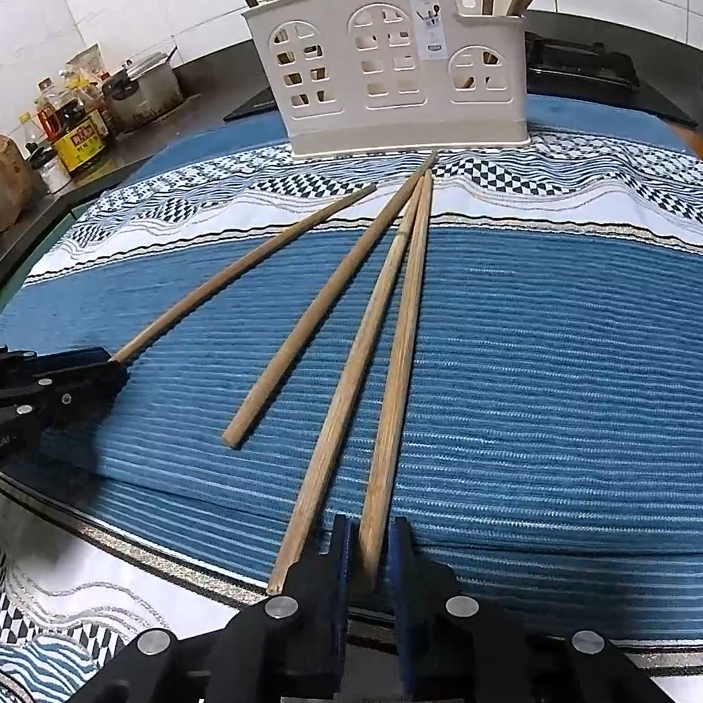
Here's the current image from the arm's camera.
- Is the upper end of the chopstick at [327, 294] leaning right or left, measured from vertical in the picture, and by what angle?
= right by 36°
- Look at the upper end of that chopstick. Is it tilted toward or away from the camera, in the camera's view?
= away from the camera
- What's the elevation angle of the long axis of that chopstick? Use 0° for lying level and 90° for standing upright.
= 2°
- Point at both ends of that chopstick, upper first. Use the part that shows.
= [437, 153] and [228, 445]
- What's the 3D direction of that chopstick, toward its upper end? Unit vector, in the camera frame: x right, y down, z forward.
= x=0.44, y=-0.74, z=0.51
